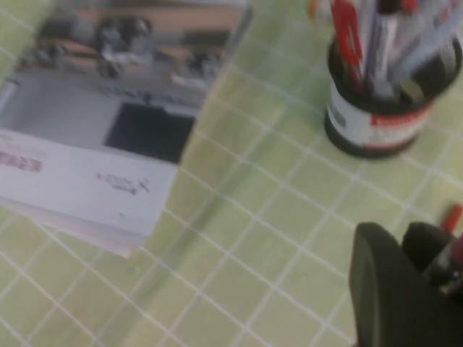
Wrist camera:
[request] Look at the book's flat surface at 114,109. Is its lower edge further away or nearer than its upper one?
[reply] Nearer.
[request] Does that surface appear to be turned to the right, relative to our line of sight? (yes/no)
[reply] No.
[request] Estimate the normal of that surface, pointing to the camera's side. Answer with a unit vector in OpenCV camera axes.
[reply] (-0.12, -0.41, -0.90)
